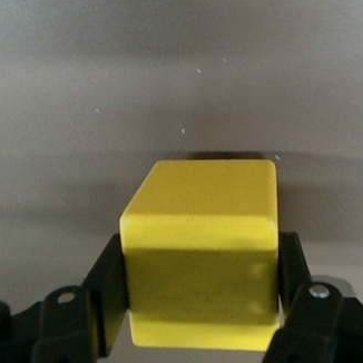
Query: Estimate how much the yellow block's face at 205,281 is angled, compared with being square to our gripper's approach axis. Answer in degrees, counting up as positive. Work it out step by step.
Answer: Normal (right, down, forward): (-0.22, 0.35, -0.91)
Fingers: (0.11, -0.30, 0.95)
Result: -3
